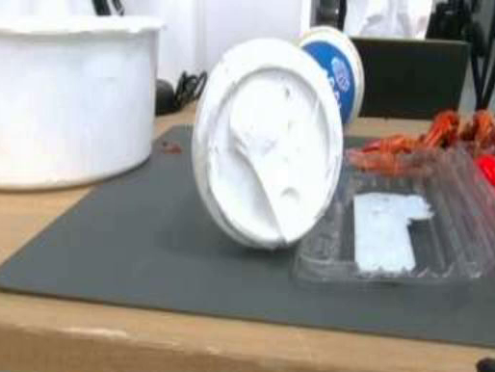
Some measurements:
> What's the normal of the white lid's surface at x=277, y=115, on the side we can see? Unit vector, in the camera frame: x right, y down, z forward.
x=0.10, y=0.11, z=-0.99
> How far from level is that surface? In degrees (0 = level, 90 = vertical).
82 degrees.
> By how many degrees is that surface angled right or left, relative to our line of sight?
9 degrees right.
